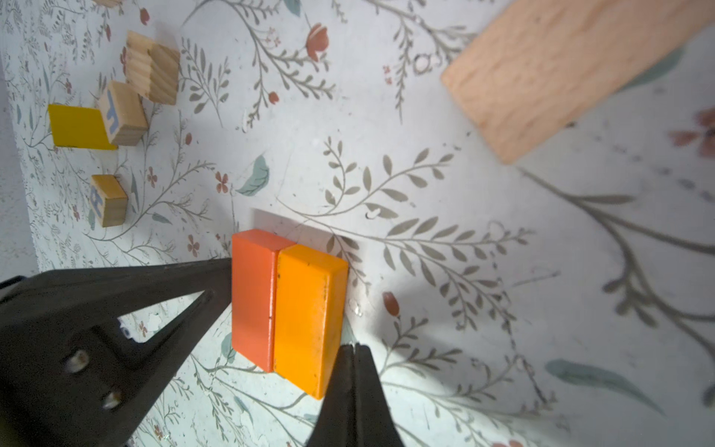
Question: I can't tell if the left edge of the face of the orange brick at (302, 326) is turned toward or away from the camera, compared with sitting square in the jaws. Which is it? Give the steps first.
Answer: Normal (right, down, forward): x=-0.49, y=0.17, z=-0.86
Line between the fingertips: x=1.00, y=0.00, z=0.02
Result: Away.

